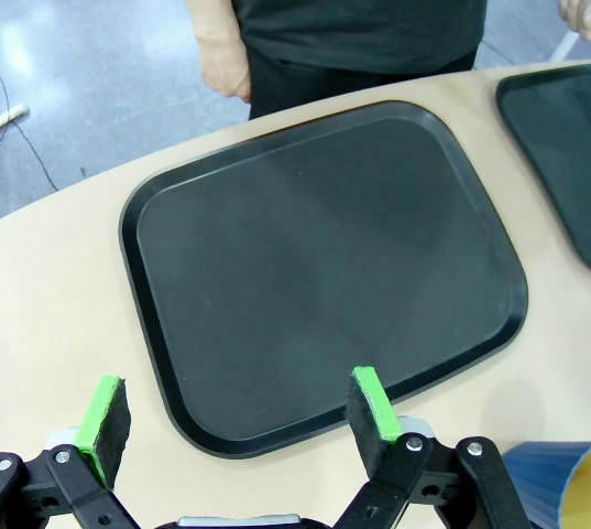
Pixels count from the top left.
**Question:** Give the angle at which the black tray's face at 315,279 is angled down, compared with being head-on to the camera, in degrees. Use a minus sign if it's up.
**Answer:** -14

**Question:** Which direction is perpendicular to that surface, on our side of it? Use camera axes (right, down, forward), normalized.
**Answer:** x=0.06, y=-0.28, z=-0.96

